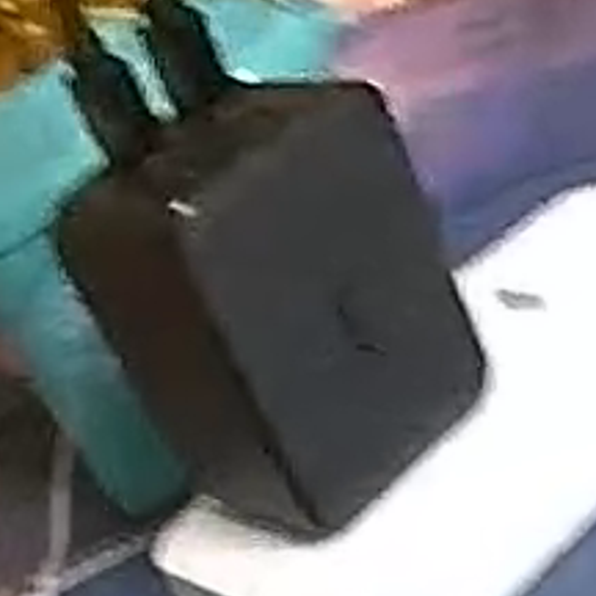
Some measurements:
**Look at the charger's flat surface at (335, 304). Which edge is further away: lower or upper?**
the lower edge

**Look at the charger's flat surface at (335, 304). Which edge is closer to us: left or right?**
the left edge

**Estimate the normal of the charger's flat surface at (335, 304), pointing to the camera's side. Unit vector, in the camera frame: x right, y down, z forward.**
[0.59, 0.12, -0.80]

